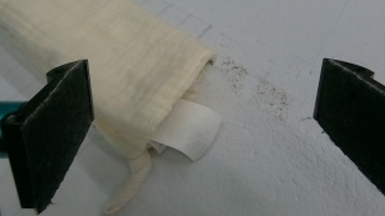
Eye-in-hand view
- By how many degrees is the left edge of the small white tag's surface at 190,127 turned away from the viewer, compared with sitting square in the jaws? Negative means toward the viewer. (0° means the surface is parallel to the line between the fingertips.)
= -8
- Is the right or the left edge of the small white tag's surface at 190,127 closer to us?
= Left
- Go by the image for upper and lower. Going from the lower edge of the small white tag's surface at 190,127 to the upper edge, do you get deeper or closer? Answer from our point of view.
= Deeper
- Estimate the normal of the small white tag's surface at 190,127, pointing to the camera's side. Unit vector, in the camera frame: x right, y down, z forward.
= (0.20, -0.46, -0.86)
